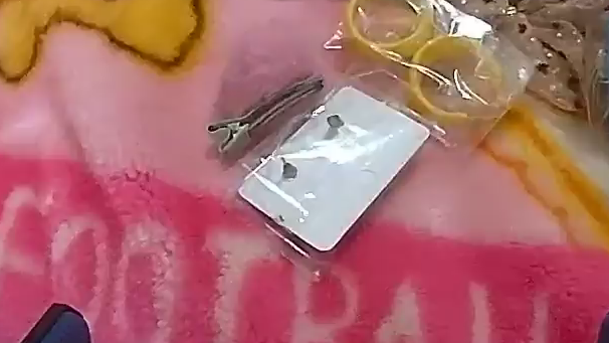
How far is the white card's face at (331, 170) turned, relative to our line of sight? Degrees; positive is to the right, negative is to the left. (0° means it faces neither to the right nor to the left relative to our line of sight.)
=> 2
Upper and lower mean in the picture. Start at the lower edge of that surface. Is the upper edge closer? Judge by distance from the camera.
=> no
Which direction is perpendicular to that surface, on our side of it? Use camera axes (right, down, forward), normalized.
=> x=-0.01, y=-0.54, z=-0.84
